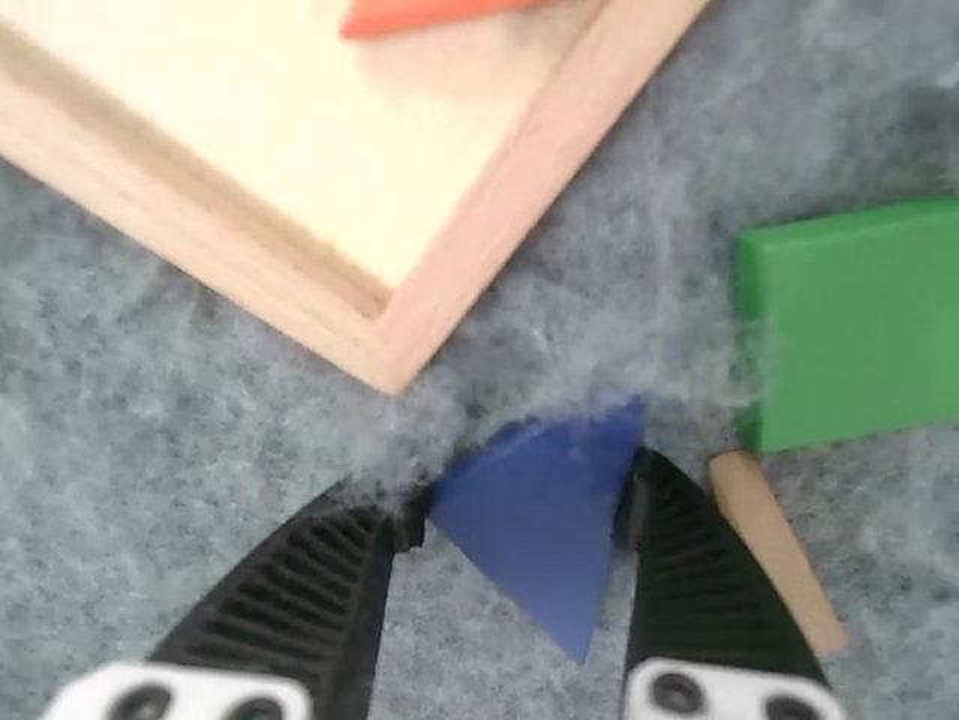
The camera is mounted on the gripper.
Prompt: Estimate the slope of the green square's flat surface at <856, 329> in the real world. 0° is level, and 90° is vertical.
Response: 2°.

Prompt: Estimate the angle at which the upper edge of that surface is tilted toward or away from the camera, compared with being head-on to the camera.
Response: Toward by 23°.

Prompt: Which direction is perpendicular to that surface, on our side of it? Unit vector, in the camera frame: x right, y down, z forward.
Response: (0.02, 0.39, -0.92)

